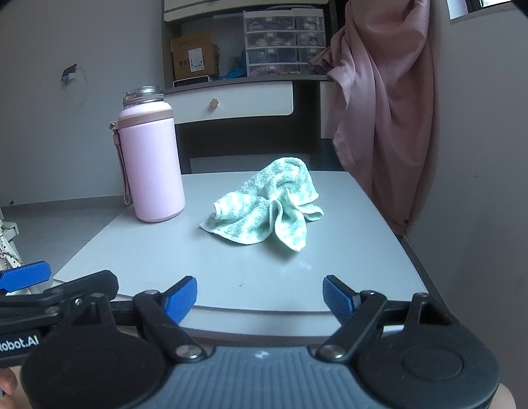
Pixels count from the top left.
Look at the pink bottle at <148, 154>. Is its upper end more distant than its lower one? Nope
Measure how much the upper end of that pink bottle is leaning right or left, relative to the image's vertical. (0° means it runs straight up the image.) 8° left
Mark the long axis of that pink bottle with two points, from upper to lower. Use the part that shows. <141, 86> and <160, 221>
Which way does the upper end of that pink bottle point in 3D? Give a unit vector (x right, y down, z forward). x=-0.03, y=-0.92, z=-0.39
